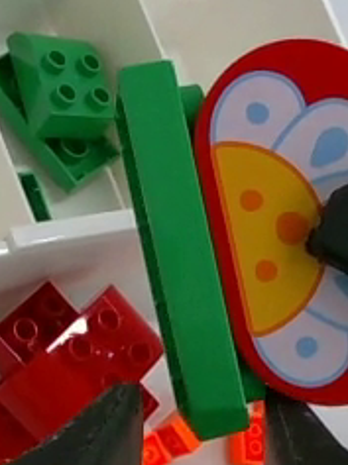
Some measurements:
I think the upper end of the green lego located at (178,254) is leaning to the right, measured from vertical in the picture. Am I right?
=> no
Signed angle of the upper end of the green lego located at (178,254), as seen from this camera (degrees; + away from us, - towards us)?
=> 4
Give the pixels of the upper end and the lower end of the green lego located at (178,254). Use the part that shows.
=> (137,65) and (218,436)
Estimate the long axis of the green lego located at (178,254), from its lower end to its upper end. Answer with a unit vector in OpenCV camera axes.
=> x=-0.21, y=-0.97, z=0.10
